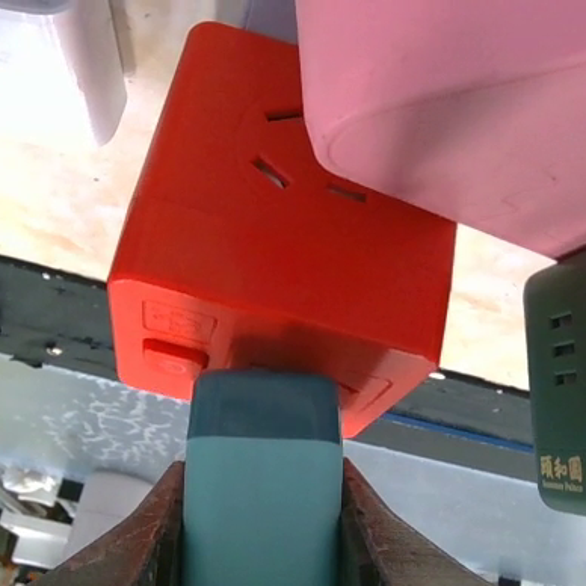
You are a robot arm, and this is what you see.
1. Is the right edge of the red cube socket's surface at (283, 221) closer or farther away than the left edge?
Farther away
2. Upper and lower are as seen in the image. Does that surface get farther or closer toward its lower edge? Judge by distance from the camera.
Closer
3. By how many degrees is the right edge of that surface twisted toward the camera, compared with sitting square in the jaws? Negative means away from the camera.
-13
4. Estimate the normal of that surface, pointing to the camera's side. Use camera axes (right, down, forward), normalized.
[0.26, -0.34, -0.91]
